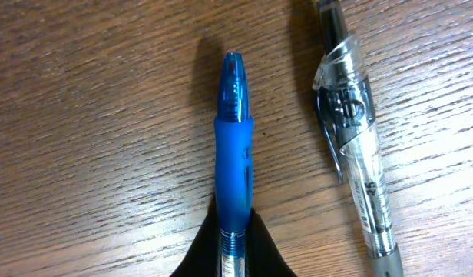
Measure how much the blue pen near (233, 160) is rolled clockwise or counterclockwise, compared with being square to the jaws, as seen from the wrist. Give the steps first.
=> Ends: upper (234, 52); lower (233, 276)
Axis, lower to upper (right, down, forward): [0.01, -0.95, -0.32]
Fingers: [0.01, -0.44, 0.90]
Result: 0 degrees
